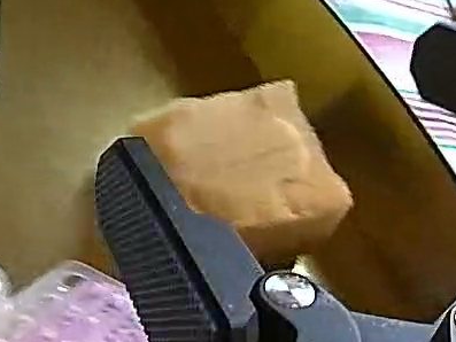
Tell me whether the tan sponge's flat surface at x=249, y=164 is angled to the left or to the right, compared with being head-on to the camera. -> Right
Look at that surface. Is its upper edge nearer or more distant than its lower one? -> More distant
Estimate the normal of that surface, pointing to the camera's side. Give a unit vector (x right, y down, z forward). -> x=0.32, y=-0.51, z=-0.80
